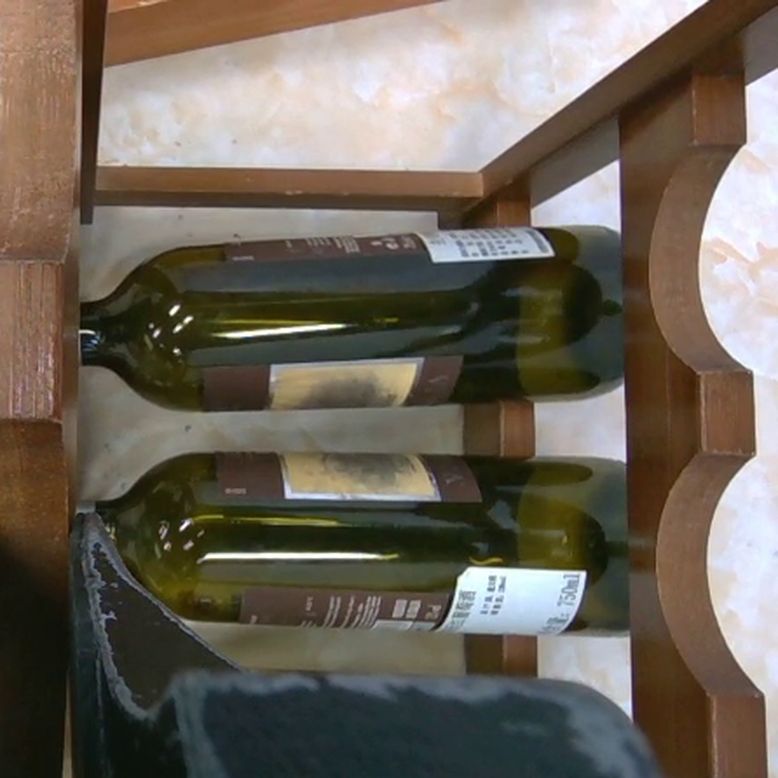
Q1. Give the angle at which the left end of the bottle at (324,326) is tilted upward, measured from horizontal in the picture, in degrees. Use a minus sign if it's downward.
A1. -4

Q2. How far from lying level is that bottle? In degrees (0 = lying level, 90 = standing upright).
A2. 2°

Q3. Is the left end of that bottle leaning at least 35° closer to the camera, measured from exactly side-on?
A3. no

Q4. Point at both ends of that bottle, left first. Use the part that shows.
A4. (81,343) and (623,306)

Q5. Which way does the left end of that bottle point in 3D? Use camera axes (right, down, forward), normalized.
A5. x=-0.93, y=0.06, z=-0.35

